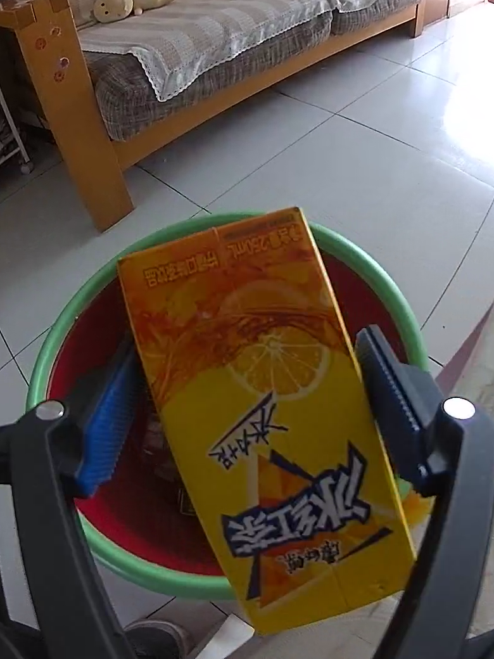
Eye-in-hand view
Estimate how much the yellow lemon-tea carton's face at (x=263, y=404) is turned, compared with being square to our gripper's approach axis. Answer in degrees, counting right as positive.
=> -6
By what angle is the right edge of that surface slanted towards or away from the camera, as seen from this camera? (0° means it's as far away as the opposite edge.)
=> Towards by 3 degrees
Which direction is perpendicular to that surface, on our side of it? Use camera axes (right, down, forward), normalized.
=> x=-0.10, y=-0.14, z=-0.98
